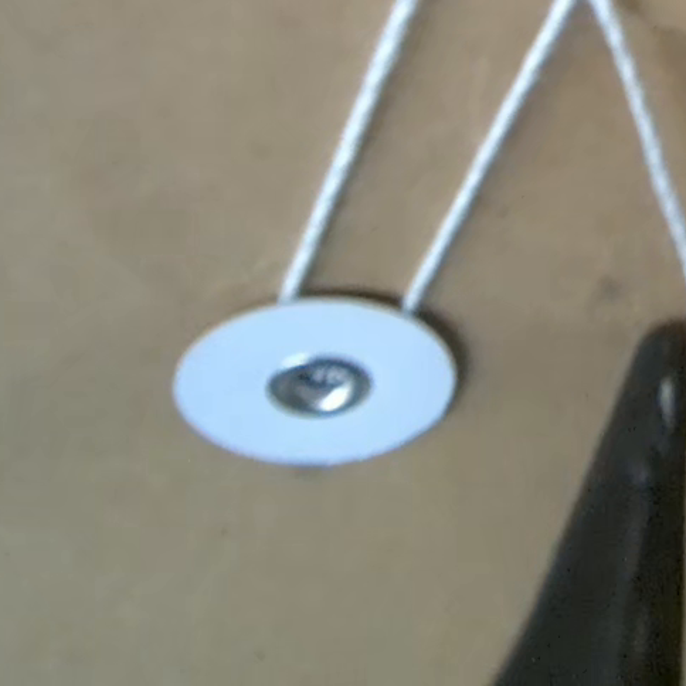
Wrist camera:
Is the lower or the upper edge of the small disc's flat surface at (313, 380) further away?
the lower edge
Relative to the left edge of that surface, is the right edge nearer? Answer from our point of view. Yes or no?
yes
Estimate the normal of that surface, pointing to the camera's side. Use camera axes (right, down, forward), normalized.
[-0.27, 0.74, -0.61]
